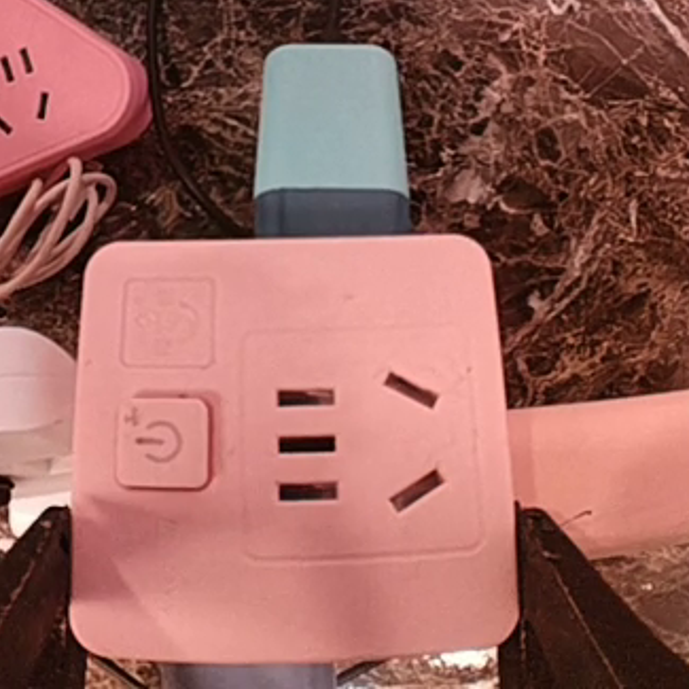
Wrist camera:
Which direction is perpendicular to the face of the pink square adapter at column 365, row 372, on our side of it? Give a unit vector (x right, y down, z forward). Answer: (0.07, -0.21, -0.97)
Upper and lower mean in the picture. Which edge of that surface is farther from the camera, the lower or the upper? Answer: the upper edge
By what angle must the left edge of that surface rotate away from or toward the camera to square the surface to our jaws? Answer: turn it away from the camera by 1 deg
